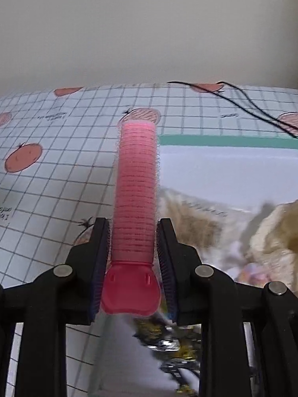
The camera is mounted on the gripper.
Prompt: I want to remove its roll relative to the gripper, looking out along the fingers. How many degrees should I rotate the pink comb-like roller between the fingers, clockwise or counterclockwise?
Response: turn it 3° CCW

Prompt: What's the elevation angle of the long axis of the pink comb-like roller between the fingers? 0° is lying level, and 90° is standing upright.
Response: 16°

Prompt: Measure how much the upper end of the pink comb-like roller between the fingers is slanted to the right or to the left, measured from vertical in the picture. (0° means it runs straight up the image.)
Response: 2° right

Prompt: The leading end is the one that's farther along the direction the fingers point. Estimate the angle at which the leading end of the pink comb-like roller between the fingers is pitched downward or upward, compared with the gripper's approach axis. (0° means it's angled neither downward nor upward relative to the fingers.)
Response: 47° up

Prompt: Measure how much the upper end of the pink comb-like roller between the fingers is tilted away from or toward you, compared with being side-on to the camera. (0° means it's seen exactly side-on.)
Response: 17° away

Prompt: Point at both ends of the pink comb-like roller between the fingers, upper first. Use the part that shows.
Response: (138, 120) and (130, 315)

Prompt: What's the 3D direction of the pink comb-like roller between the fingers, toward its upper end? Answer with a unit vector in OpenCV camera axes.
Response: (0.01, -0.94, 0.33)

